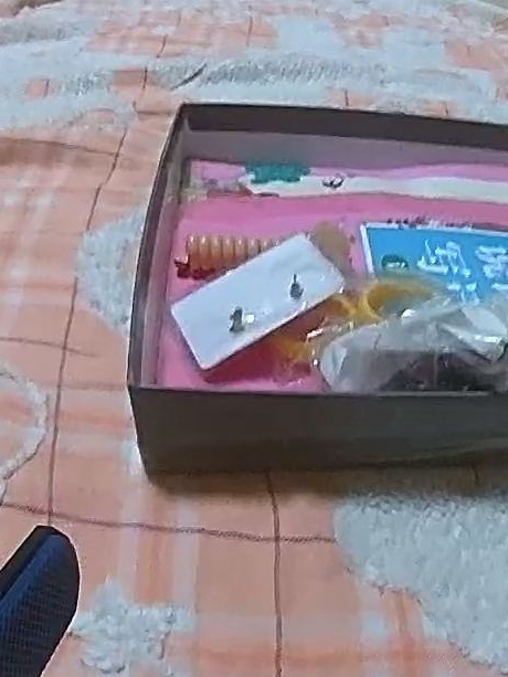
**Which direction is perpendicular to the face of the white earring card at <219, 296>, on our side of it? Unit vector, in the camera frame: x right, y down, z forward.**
x=-0.31, y=-0.58, z=-0.76

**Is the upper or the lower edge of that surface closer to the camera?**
The lower edge.

